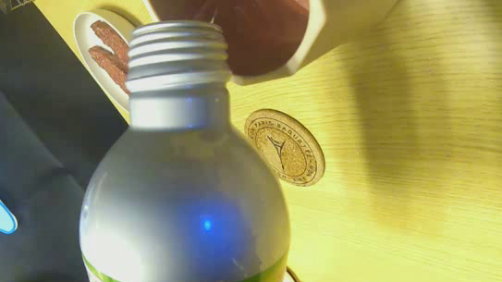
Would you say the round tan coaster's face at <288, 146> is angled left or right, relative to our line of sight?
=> Left
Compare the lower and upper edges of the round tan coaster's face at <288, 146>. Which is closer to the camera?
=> Upper
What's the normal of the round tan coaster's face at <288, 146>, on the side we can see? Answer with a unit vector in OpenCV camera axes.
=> x=-0.62, y=0.53, z=-0.58
